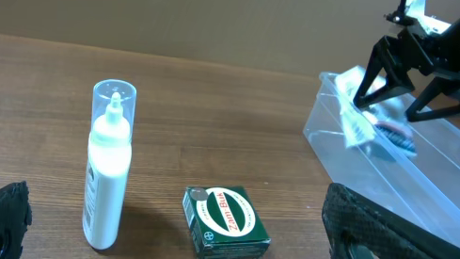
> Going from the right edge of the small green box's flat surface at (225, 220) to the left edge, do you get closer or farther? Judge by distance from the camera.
Closer.
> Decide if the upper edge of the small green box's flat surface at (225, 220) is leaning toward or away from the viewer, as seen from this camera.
Away from the viewer.
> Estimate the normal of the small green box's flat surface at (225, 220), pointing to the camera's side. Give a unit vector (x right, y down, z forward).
[0.27, -0.80, -0.54]
